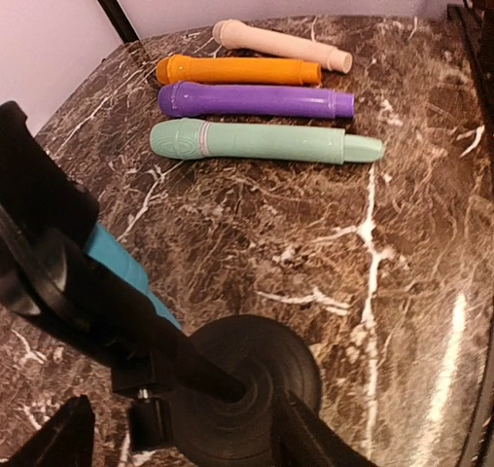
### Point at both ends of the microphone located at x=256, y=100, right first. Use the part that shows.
x=353, y=105 and x=158, y=102

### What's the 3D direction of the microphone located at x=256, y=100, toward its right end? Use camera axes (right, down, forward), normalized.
[0.93, 0.17, -0.33]

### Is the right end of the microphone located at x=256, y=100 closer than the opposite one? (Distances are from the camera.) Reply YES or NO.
YES

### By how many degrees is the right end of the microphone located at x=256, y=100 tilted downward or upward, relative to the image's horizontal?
downward by 1 degree

